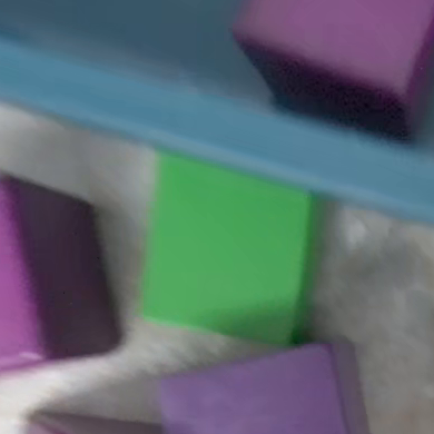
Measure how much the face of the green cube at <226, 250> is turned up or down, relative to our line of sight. 6° up.
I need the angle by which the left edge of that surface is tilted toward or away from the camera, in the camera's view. 16° away from the camera.
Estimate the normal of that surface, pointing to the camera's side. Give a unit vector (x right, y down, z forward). x=-0.28, y=-0.14, z=-0.95
